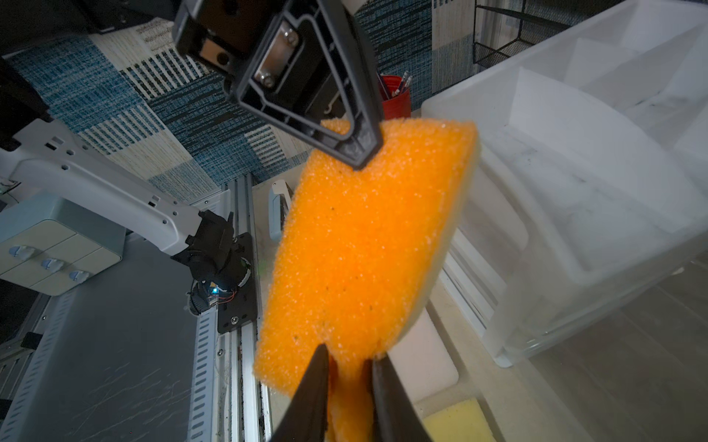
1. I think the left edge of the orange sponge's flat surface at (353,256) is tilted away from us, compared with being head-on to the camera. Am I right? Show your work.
Normal (right, down, forward): [-0.50, -0.22, -0.84]
Result: Yes
